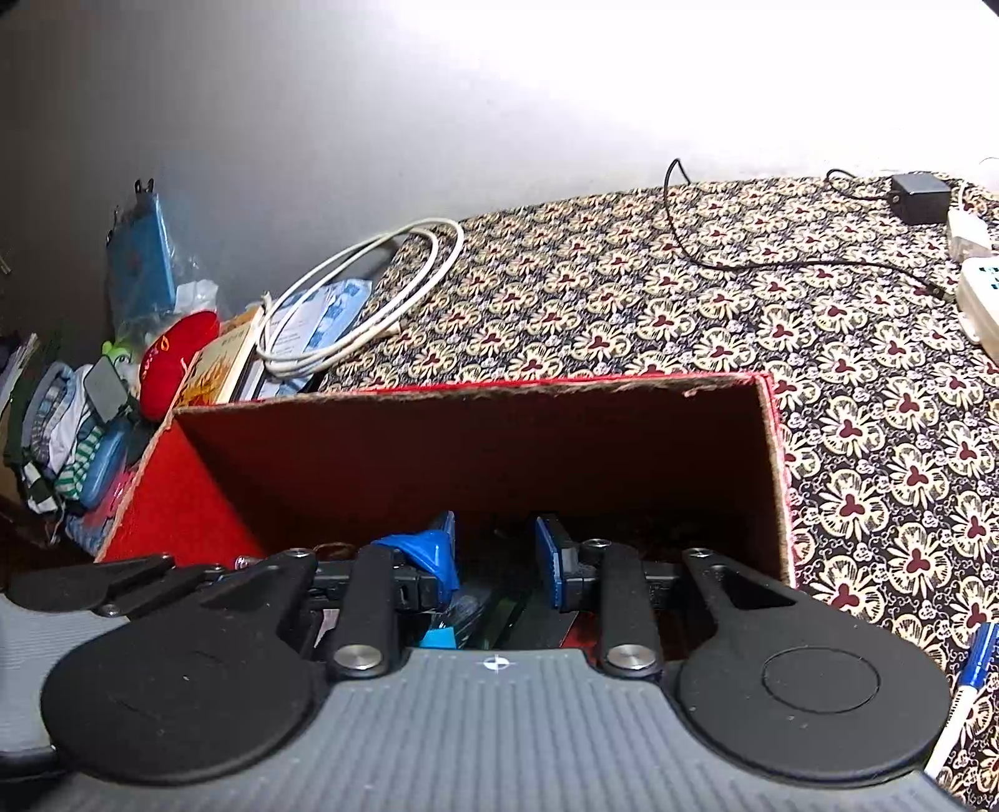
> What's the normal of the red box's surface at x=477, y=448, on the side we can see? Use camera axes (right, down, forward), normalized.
[-0.23, 0.74, -0.64]
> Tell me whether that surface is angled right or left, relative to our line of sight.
left
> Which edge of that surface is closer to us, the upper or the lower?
upper
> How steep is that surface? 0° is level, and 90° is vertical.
85°
